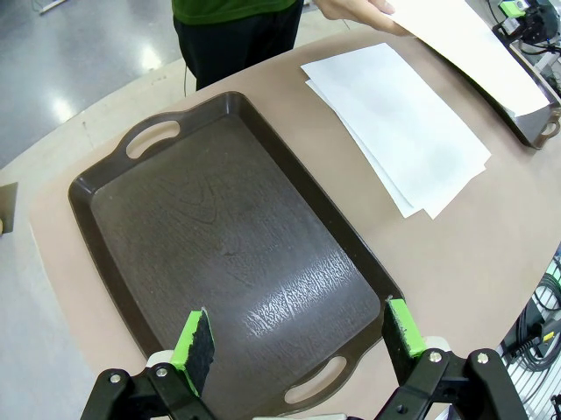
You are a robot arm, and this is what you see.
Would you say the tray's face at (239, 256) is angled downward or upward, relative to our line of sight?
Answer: up
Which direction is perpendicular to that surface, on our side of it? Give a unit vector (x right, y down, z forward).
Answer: x=0.09, y=-0.35, z=-0.93
